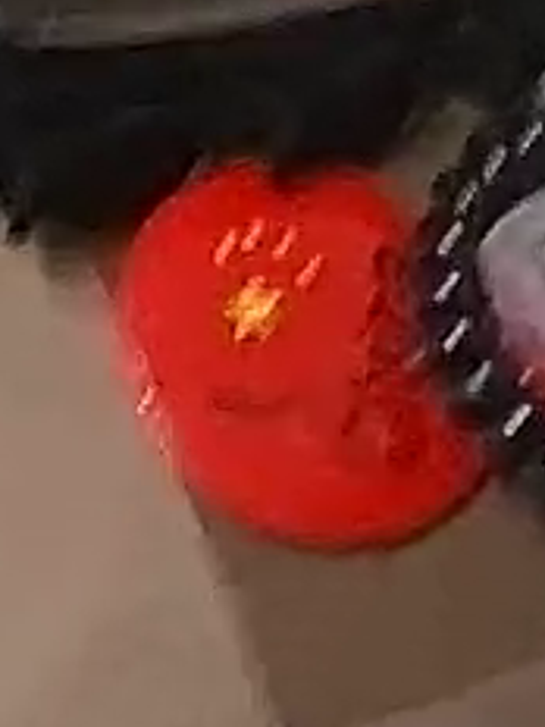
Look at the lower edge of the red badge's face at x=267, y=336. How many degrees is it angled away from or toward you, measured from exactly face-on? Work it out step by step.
Normal (right, down, forward): [0.37, -0.43, -0.82]
Result: 28 degrees toward me

